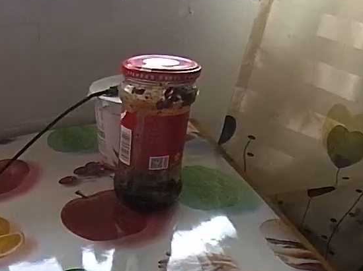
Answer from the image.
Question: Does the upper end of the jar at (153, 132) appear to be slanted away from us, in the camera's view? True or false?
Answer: False.

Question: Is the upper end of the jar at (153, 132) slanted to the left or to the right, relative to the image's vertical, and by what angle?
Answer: 7° right.

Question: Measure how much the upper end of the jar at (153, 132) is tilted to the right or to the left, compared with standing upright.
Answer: 1° right.

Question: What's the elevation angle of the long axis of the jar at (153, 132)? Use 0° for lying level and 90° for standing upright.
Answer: 89°.

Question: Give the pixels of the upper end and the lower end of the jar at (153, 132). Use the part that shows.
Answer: (165, 55) and (144, 211)

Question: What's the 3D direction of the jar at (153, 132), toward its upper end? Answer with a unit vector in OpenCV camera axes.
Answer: (0.13, -0.92, -0.38)

